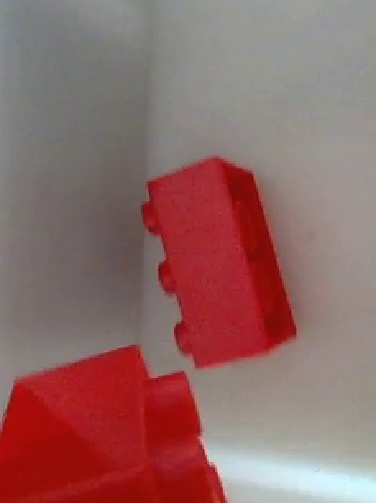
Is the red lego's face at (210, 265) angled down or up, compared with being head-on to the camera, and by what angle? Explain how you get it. Normal (right, down, forward): [-0.34, 0.00, -0.94]
Result: 1° down
